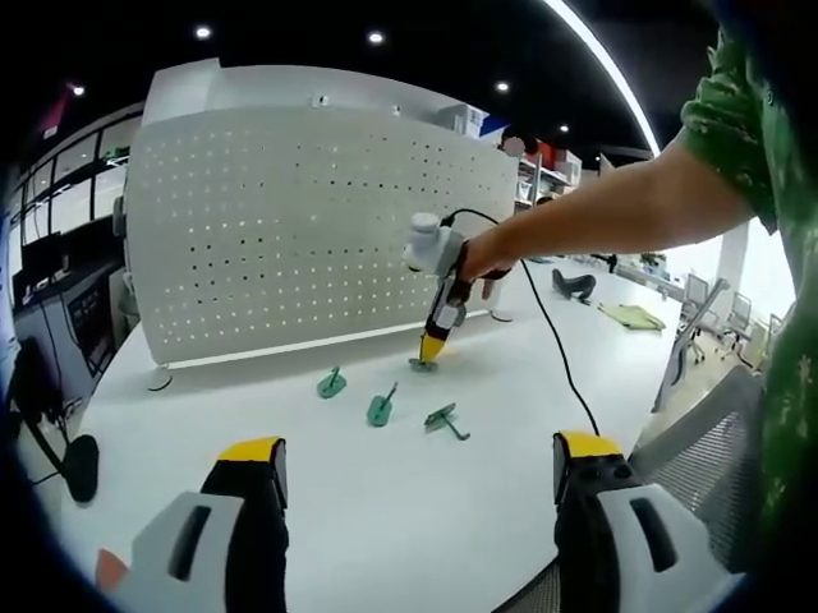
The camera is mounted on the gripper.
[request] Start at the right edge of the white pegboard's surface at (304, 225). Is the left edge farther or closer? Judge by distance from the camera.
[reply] Closer
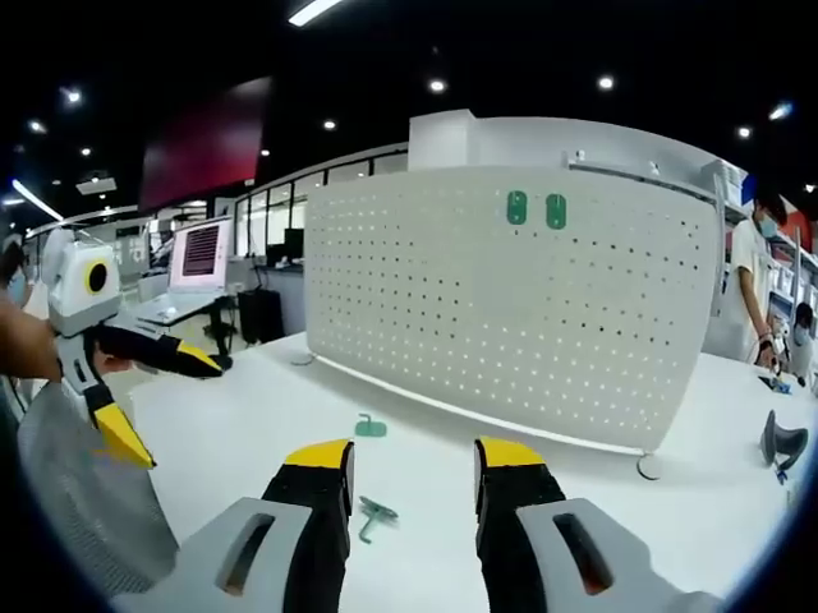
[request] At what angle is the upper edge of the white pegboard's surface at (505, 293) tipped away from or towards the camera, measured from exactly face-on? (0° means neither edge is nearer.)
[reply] Towards the camera by 8 degrees
